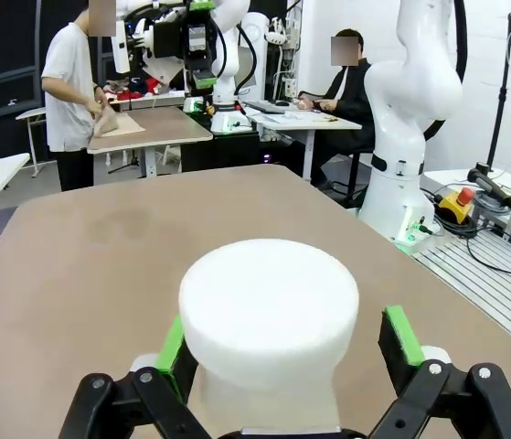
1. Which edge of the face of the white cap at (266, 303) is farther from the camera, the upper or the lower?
the upper edge
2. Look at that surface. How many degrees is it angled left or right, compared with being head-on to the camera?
right by 6 degrees
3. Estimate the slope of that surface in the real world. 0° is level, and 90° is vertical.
2 degrees
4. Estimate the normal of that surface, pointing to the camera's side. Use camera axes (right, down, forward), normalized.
(0.06, -0.89, -0.44)
